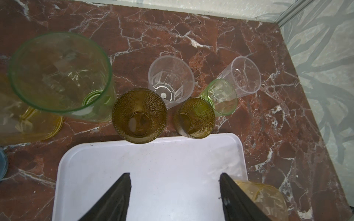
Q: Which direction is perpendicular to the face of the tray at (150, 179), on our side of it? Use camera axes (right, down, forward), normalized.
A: (0.31, -0.22, -0.92)
